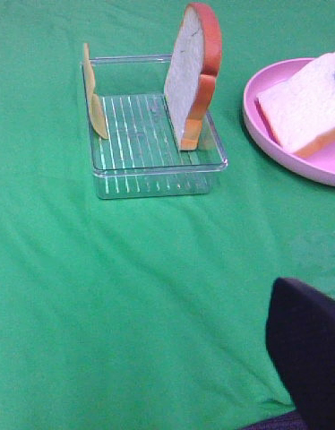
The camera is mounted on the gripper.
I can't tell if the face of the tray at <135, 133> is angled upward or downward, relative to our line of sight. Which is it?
up
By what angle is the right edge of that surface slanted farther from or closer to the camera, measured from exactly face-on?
farther by 7 deg
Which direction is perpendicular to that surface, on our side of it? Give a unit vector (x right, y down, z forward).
[0.15, -0.60, -0.78]
